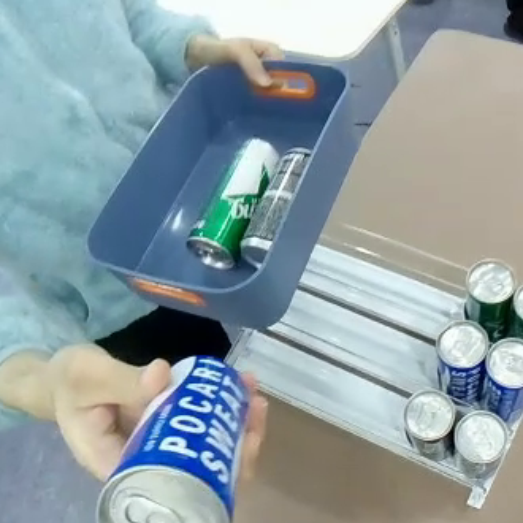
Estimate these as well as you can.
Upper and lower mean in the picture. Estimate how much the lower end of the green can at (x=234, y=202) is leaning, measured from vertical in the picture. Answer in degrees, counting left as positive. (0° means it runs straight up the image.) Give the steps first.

Ends: lower (x=204, y=264); upper (x=265, y=142)
Result: 27

